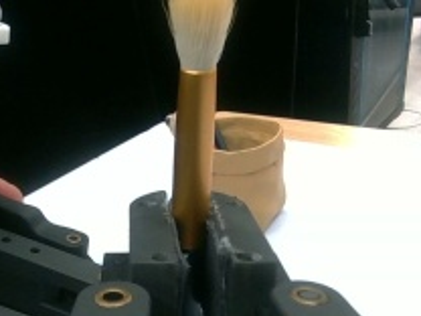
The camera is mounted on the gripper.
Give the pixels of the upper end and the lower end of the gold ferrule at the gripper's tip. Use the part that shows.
x=199, y=71 and x=189, y=250
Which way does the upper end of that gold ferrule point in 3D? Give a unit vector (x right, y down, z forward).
(0.06, -0.97, -0.22)
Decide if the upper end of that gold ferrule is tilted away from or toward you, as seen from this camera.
toward me
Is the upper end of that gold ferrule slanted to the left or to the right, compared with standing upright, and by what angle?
12° to the right
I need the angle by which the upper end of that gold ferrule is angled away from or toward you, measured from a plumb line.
11° away from me
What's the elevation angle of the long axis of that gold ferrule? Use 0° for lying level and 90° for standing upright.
74°
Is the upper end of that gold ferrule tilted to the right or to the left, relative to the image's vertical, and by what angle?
3° to the right
